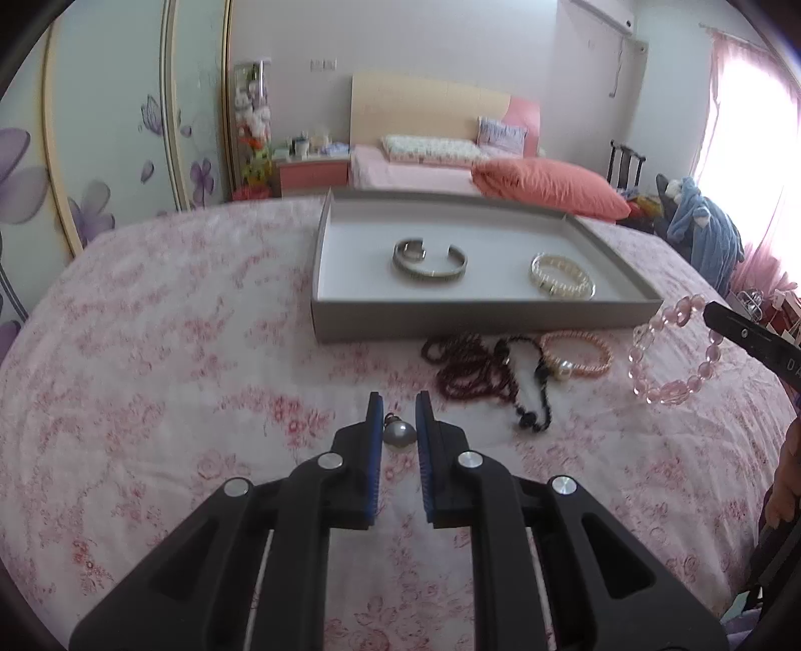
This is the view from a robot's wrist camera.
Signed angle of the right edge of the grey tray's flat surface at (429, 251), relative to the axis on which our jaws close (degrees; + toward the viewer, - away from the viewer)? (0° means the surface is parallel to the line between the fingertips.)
-4
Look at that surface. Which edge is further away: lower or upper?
upper
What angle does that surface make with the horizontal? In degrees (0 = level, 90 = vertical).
1 deg
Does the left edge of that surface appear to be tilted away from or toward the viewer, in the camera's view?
toward
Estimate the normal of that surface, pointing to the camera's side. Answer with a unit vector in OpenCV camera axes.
[0.09, -0.72, -0.69]
